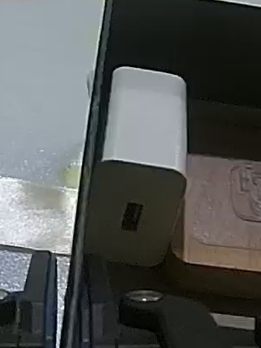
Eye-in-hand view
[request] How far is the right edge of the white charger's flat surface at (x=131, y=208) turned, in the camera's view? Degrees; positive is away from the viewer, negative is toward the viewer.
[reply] 0
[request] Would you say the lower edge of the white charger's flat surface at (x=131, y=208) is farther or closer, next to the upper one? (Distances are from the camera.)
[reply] farther
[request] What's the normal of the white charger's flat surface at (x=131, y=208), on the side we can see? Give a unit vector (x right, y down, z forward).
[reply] [0.00, 0.59, -0.81]
